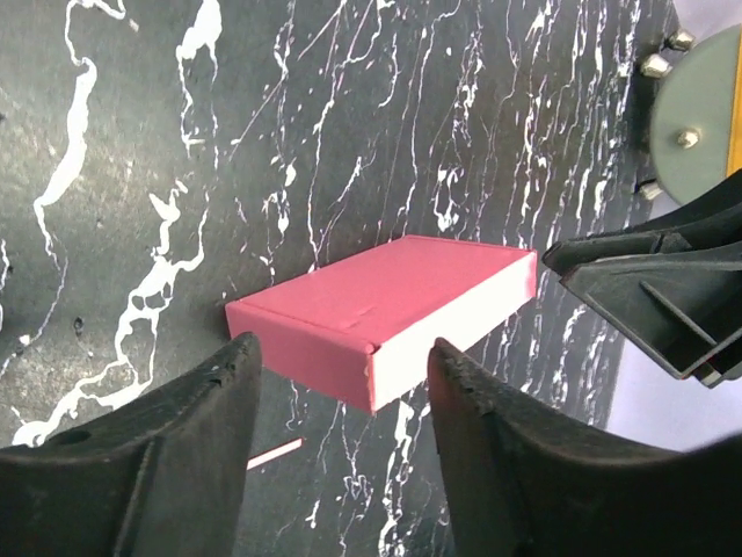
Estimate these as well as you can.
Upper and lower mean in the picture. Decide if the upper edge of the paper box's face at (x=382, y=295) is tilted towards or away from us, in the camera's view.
Away from us.

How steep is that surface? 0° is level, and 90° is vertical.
89 degrees.

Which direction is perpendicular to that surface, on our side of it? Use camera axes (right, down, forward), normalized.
(-0.06, -0.95, -0.32)

